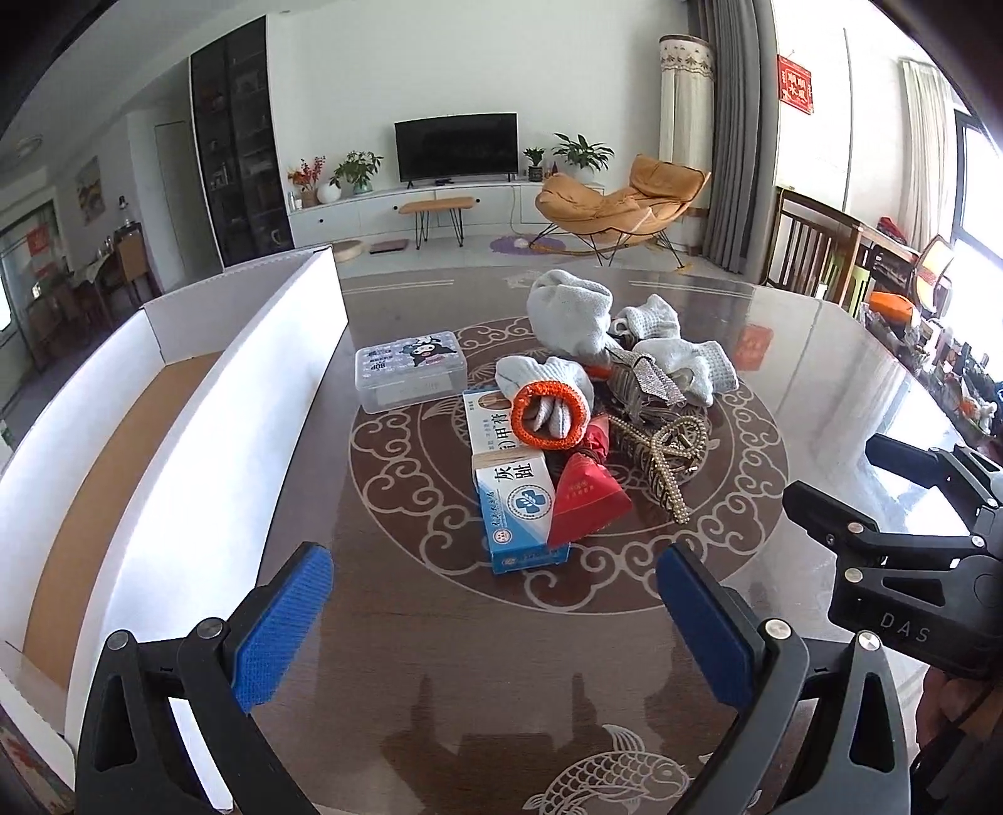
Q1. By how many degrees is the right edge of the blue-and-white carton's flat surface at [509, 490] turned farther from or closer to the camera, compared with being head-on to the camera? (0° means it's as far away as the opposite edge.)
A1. 2 degrees closer

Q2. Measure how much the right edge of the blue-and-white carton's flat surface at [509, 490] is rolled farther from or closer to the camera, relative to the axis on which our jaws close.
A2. 4 degrees closer

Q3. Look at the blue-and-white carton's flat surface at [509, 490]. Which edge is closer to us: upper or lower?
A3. lower

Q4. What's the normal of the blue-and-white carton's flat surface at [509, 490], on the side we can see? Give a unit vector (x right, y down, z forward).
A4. x=-0.04, y=-0.80, z=-0.60

